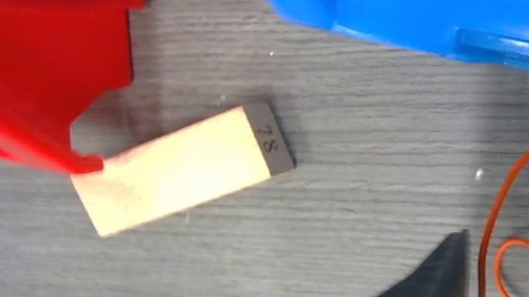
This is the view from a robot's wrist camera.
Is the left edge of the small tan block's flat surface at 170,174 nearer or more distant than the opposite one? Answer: more distant
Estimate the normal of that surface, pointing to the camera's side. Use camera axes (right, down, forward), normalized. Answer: x=-0.55, y=0.19, z=-0.81
